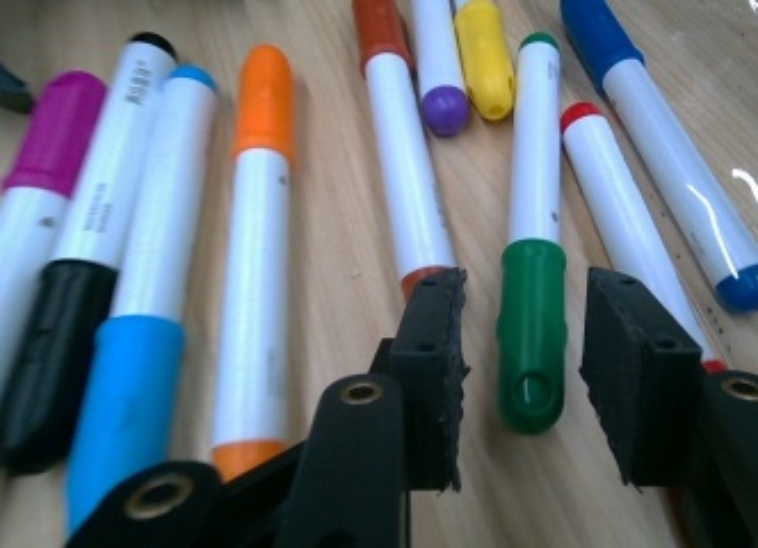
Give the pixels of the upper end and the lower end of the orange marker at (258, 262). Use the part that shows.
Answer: (269, 46) and (248, 478)
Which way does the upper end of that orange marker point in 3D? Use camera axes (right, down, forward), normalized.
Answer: (-0.06, -0.89, 0.45)
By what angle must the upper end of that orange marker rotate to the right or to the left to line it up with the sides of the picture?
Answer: turn it 3 degrees to the left
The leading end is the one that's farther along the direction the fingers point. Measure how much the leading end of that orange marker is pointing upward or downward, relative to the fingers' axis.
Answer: 47 degrees upward
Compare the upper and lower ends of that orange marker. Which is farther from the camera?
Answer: the upper end
